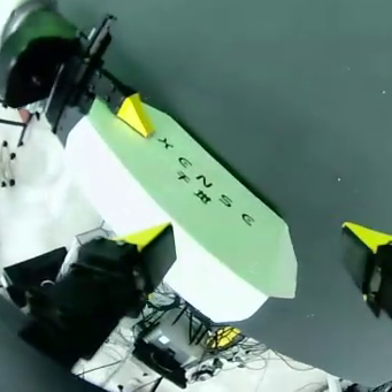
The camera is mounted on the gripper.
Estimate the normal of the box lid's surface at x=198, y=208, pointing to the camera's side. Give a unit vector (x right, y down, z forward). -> x=0.54, y=-0.69, z=-0.49
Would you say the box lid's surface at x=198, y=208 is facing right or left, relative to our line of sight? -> Right.
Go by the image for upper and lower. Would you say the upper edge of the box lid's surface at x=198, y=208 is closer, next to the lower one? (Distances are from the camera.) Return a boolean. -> False
